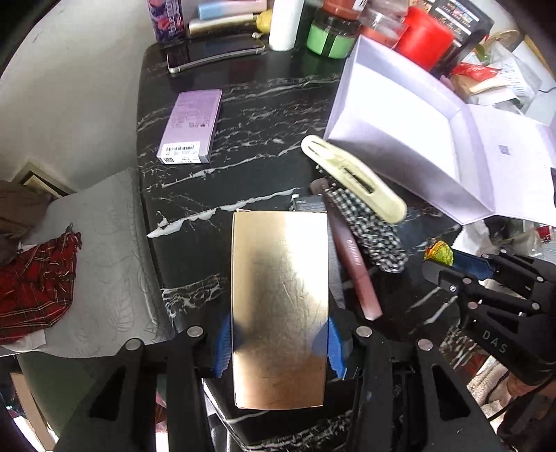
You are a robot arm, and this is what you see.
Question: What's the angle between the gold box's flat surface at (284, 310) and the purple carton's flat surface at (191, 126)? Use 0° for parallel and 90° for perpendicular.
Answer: 5°.

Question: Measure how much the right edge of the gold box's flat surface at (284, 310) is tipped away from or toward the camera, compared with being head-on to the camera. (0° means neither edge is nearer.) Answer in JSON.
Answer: {"direction": "away", "degrees": 5}

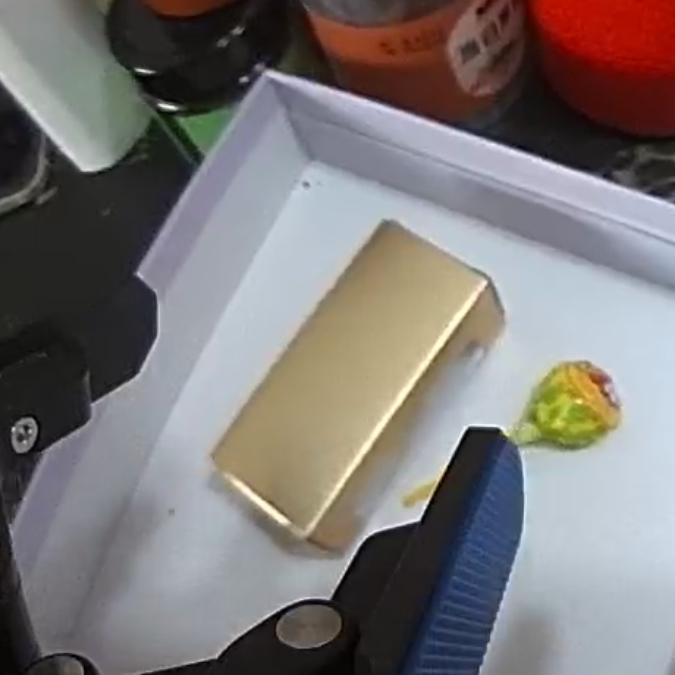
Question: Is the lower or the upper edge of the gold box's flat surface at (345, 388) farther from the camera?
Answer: The upper edge.

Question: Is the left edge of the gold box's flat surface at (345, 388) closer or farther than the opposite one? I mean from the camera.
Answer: Farther.

